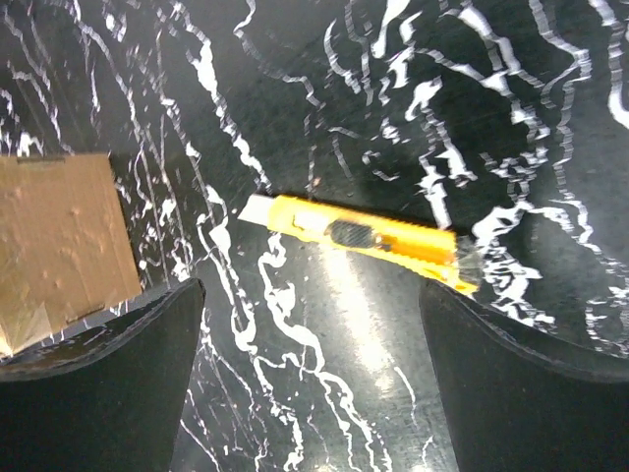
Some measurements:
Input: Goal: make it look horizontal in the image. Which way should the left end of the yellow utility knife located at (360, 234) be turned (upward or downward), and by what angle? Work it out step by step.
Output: Ends: left (242, 203); right (485, 266)
Result: turn it down by 15°
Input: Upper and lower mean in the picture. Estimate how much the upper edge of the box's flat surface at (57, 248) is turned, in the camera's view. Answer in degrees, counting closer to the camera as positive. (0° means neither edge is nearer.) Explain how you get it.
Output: Normal (right, down, forward): x=0.93, y=-0.10, z=-0.36
Result: -6
